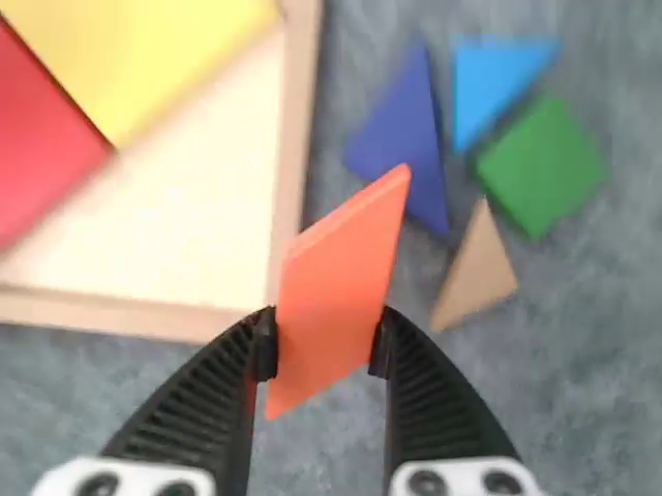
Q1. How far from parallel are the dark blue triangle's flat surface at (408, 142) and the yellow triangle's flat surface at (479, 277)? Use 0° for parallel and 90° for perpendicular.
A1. 2°

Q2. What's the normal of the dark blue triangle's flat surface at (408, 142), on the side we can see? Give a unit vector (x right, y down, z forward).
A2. x=0.02, y=0.15, z=-0.99

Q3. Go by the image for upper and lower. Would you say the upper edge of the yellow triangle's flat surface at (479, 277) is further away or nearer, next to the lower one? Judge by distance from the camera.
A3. nearer

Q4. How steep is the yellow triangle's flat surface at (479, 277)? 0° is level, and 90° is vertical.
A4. 3°

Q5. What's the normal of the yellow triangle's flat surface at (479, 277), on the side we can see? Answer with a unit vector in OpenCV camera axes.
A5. x=0.06, y=0.15, z=-0.99

